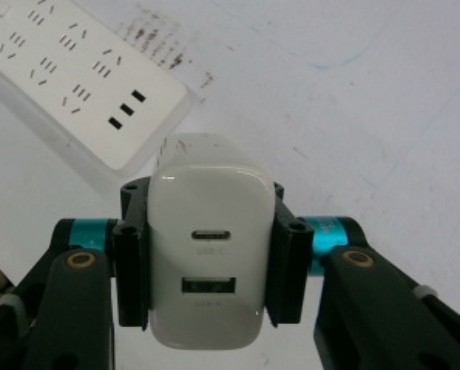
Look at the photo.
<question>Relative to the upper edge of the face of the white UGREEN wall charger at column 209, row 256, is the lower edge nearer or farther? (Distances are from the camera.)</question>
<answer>Farther</answer>
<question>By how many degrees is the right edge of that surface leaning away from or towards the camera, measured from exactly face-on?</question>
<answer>Away by 7°</answer>
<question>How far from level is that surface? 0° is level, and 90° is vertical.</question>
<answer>28°</answer>
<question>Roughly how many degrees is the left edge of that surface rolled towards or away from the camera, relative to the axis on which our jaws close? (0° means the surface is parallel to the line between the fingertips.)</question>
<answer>Away by 1°</answer>
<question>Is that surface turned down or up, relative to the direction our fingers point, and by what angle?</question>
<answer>Up by 2°</answer>
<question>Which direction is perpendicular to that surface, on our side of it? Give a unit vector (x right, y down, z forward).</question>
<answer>[0.17, 0.28, -0.94]</answer>
